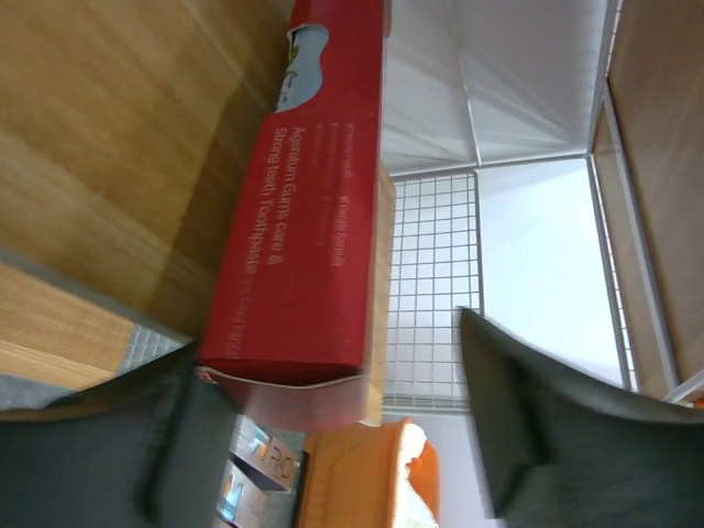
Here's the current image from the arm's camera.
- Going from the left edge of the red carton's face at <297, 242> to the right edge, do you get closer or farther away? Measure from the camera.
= Closer.
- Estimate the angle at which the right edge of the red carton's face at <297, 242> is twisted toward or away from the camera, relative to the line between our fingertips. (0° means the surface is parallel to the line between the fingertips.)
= Toward by 8°.
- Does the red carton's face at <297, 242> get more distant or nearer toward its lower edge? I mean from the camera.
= Nearer.
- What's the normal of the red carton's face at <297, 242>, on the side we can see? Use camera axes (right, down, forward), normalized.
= [-0.15, -0.57, -0.81]
